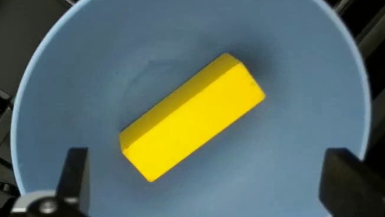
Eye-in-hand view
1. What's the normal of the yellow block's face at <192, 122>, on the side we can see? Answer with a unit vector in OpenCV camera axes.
(0.17, 0.25, -0.95)
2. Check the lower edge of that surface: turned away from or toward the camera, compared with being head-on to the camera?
away
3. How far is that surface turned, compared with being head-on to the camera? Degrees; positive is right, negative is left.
10
